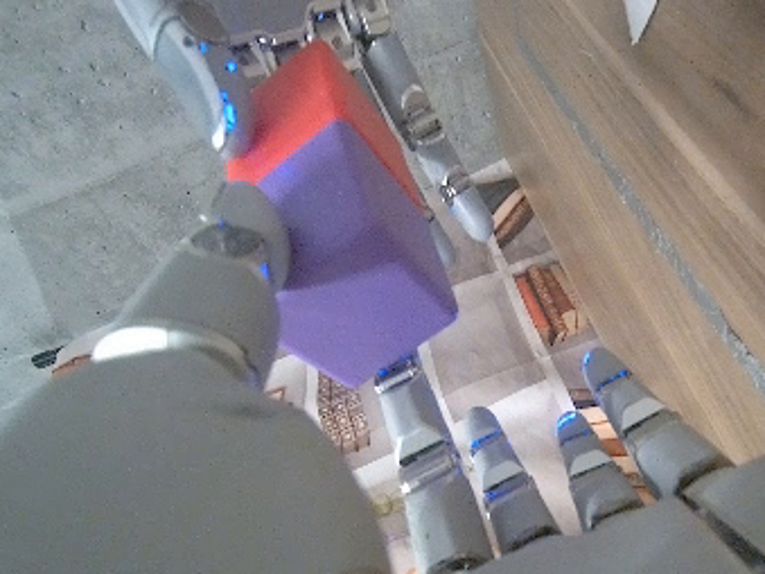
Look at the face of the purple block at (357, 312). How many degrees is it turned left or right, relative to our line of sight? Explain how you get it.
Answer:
Normal (right, down, forward): x=0.06, y=0.58, z=-0.81
Result: 3 degrees right
